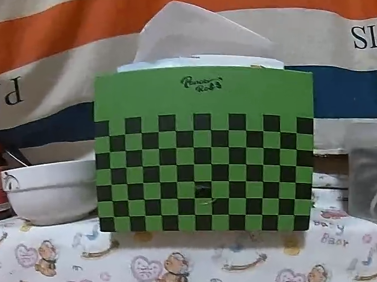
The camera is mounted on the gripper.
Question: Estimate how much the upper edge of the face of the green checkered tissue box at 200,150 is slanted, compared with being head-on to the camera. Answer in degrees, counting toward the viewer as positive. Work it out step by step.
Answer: Normal (right, down, forward): [-0.07, -0.04, -1.00]
Result: -1

